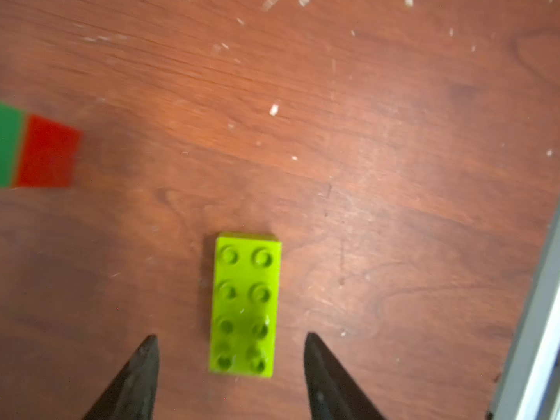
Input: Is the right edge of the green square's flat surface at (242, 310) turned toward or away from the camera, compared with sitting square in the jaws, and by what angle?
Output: toward the camera by 4°
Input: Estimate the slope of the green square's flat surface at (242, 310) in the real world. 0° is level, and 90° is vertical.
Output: 3°
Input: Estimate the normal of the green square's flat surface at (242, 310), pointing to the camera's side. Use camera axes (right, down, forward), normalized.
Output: [0.10, 0.04, -0.99]
